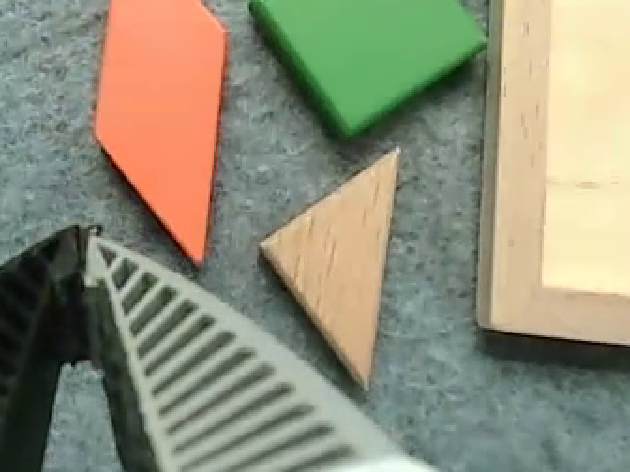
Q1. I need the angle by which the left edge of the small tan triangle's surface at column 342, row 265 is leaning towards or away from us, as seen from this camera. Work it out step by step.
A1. Normal (right, down, forward): [0.15, -0.03, -0.99]
Result: towards us by 10 degrees

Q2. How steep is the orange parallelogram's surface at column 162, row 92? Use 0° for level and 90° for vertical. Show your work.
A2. Normal (right, down, forward): [0.13, -0.03, -0.99]
Up: [0.13, -0.03, -0.99]
Result: 1 degree

